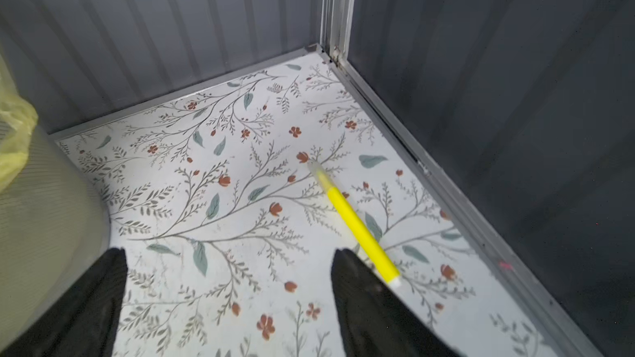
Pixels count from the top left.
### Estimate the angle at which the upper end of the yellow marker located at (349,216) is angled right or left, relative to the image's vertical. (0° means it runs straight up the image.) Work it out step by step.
Ends: upper (310,161); lower (399,286)
Result: left by 35°

